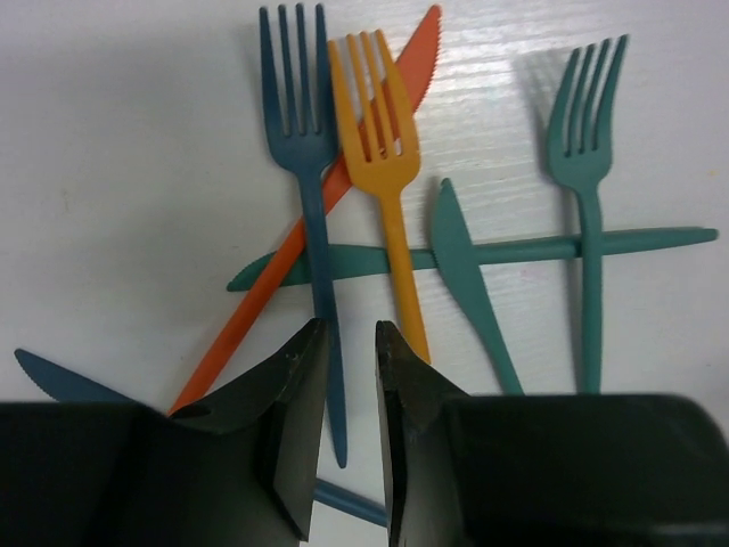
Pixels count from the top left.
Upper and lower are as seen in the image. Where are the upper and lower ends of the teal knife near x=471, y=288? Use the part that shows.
x=428, y=186 and x=515, y=395

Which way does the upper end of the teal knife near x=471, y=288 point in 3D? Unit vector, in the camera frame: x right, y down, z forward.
[-0.43, -0.81, -0.40]

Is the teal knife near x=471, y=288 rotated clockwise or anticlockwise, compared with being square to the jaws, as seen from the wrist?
Anticlockwise

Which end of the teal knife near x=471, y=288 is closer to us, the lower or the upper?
Upper

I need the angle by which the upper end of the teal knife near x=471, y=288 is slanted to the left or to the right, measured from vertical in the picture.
22° left

